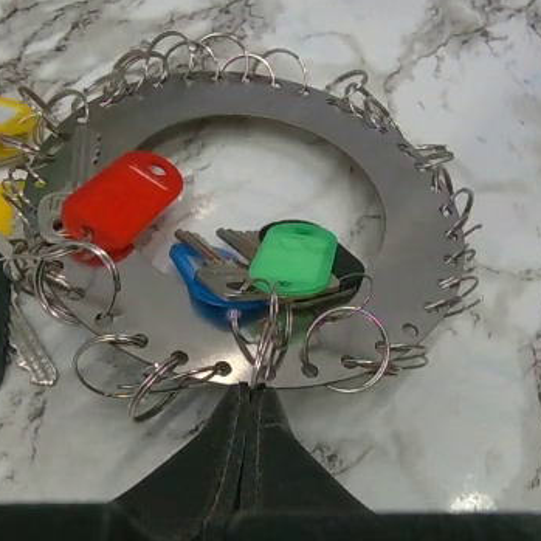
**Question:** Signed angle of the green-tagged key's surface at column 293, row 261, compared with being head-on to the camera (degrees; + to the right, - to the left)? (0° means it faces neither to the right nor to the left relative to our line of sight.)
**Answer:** 7

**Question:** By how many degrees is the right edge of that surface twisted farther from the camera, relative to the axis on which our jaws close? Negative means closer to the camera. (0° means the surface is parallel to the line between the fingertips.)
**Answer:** 4

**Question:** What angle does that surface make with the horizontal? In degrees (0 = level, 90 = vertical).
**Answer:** 16 degrees

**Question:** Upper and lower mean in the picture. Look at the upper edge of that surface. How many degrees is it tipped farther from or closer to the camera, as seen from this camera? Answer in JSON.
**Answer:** {"direction": "farther", "degrees": 48}

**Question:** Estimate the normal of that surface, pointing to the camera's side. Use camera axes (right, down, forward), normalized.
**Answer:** [0.06, -0.73, -0.68]

